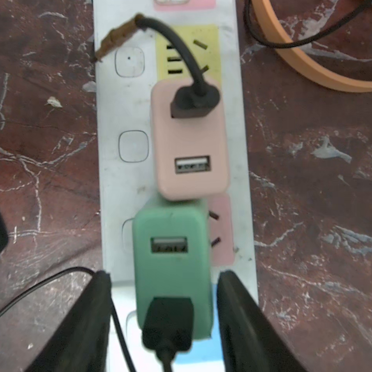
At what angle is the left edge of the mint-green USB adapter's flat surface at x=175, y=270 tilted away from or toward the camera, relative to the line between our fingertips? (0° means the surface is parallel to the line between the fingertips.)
away from the camera by 5°
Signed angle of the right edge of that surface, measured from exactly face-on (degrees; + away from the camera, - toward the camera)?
-3
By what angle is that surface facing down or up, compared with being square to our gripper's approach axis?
up by 33°
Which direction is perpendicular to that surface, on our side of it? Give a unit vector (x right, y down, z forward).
x=-0.01, y=0.07, z=-1.00
